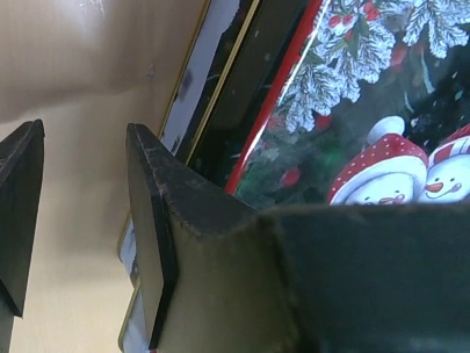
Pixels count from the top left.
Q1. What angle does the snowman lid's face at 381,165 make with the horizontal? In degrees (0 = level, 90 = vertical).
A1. 12 degrees

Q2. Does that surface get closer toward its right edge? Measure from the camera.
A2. No

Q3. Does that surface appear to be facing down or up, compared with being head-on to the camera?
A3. Down

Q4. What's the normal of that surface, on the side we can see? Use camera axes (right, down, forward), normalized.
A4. [0.38, 0.55, -0.74]

